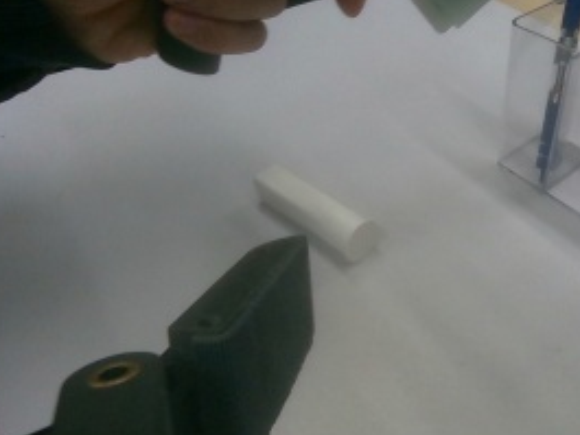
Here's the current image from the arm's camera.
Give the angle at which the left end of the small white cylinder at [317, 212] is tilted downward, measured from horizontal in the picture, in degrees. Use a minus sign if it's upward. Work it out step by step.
Ends: left [257, 175]; right [373, 248]
Result: -32
